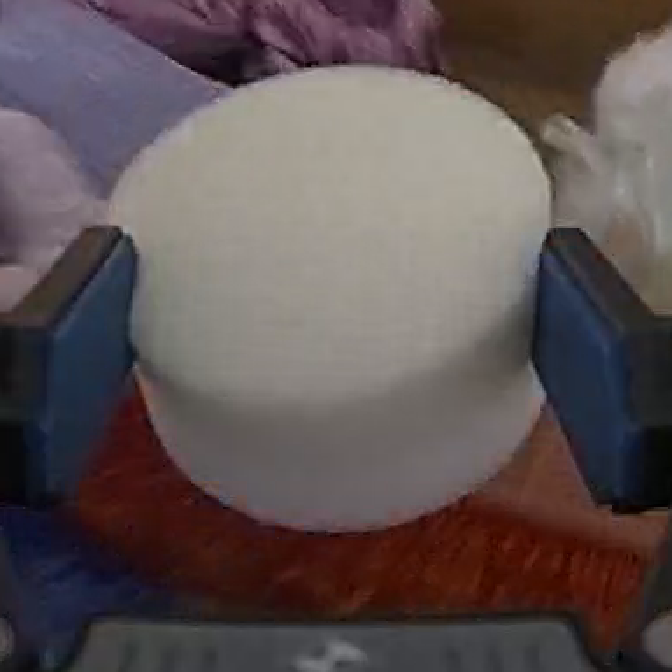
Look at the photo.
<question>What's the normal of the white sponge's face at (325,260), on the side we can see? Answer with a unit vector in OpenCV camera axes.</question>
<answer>[-0.10, -0.42, -0.90]</answer>
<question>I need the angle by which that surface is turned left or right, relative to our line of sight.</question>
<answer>left by 7 degrees</answer>
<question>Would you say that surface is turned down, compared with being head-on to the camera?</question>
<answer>nope</answer>
